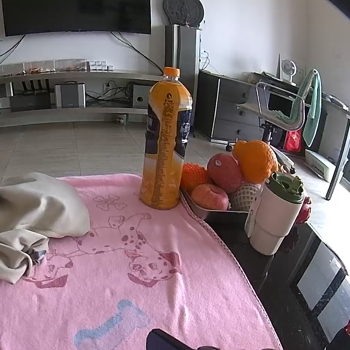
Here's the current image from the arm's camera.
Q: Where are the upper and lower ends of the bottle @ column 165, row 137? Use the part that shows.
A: column 172, row 66 and column 154, row 208
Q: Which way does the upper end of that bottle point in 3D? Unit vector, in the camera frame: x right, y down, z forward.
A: [0.19, -0.91, -0.36]
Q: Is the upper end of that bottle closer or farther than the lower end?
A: Closer.
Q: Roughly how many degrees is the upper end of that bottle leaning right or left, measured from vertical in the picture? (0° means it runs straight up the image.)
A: Right by 7 deg.
